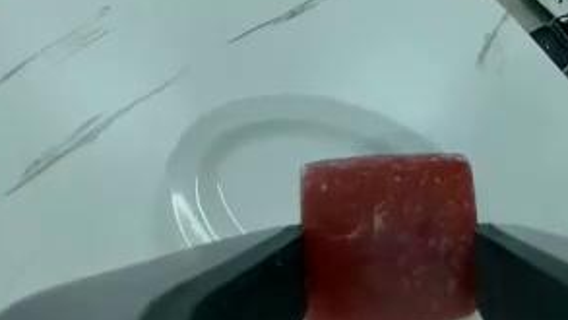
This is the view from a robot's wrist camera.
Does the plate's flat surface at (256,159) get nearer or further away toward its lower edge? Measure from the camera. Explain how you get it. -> Normal (right, down, forward): [0.01, -0.50, -0.86]
Result: nearer
